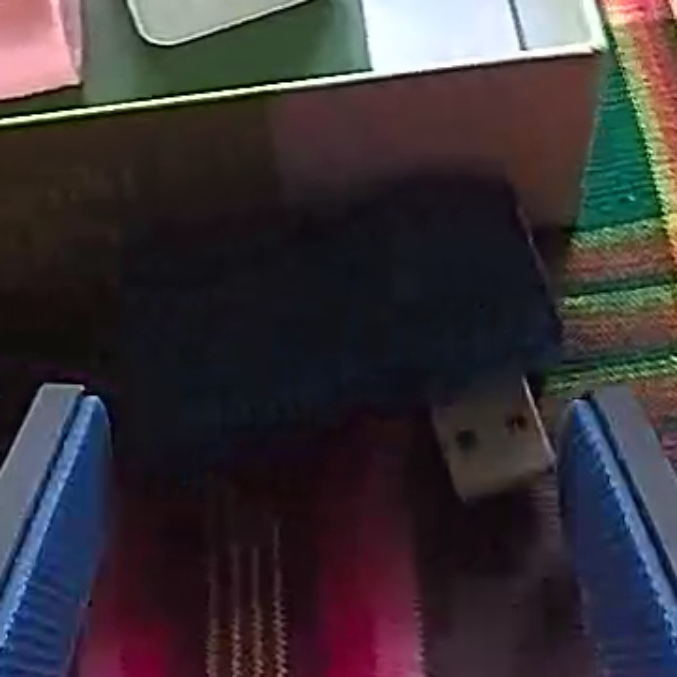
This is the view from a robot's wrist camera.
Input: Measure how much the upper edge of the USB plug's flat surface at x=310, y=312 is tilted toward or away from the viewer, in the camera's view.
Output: 19° away from the viewer
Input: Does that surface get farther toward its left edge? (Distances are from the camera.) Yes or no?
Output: yes
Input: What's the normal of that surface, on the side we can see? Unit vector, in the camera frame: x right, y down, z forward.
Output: [-0.15, -0.29, -0.95]
